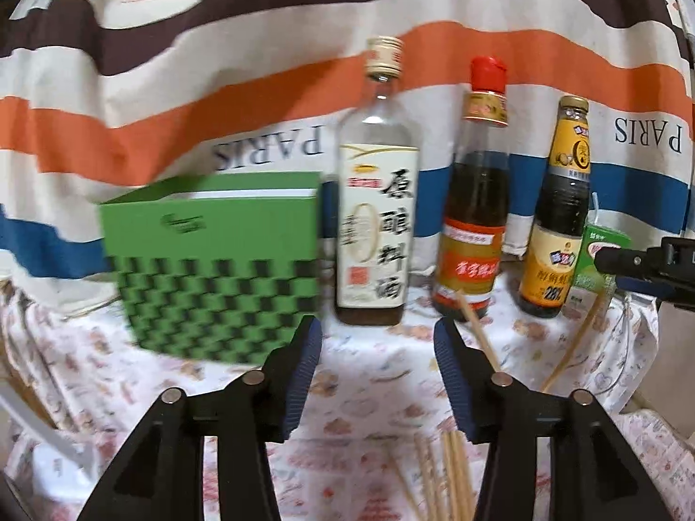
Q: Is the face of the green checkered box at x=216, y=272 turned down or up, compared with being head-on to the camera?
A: down
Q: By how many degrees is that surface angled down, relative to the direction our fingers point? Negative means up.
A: 6
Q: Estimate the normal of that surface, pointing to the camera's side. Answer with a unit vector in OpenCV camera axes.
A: [0.06, 0.40, -0.91]
